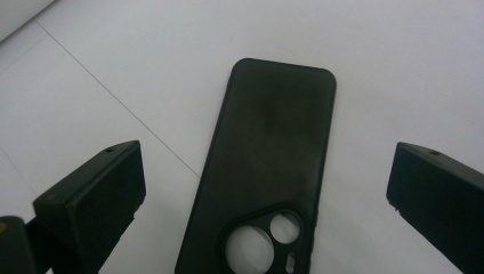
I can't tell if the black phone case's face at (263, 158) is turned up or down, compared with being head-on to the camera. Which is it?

up

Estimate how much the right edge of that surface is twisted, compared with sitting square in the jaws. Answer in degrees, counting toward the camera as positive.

6

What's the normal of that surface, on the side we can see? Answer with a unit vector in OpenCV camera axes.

[-0.09, -0.32, -0.94]

